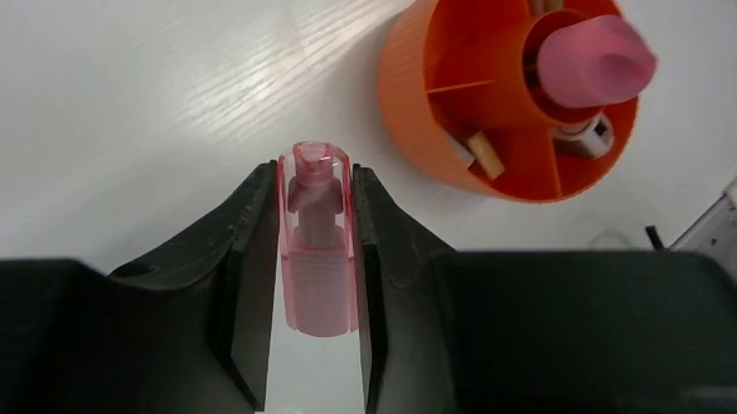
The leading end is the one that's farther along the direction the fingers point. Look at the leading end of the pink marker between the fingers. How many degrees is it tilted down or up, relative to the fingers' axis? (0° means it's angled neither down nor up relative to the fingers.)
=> 71° up
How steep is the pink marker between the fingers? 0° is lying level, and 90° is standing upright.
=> 33°
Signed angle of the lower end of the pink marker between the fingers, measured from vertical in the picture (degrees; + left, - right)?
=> -4
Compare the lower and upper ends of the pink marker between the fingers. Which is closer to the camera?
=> upper
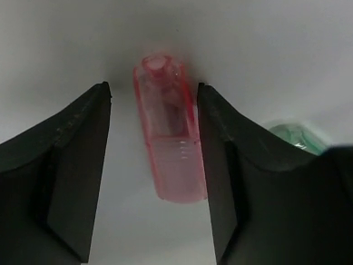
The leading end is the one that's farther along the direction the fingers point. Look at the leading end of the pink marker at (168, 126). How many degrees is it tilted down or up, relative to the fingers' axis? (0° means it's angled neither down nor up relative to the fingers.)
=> 69° up
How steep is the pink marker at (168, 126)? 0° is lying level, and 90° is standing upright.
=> 3°
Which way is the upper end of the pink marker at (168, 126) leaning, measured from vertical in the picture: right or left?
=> left
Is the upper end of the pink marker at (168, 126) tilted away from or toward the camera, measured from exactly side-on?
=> toward
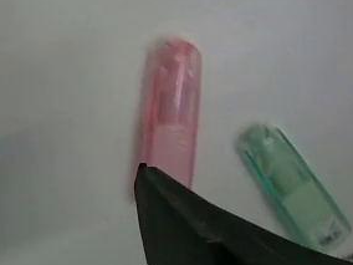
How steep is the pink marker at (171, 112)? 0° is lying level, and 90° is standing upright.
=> 1°
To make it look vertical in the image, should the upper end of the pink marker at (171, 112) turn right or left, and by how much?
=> turn it 3° left
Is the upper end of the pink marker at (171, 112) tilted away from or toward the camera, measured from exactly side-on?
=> toward
